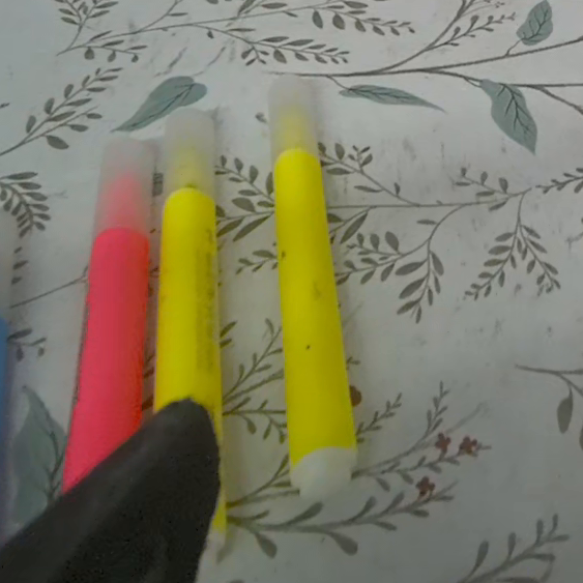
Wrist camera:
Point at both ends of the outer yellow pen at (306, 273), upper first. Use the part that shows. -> (285, 77) and (329, 494)
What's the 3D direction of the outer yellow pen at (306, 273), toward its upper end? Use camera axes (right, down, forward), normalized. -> x=-0.11, y=-0.80, z=0.59
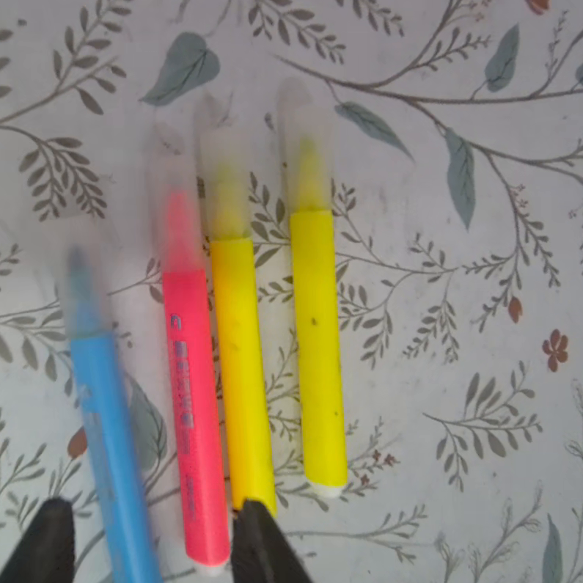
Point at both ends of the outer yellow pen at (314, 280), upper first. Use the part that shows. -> (302, 76) and (327, 495)
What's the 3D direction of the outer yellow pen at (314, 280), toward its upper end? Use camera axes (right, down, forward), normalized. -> x=-0.05, y=-1.00, z=-0.06
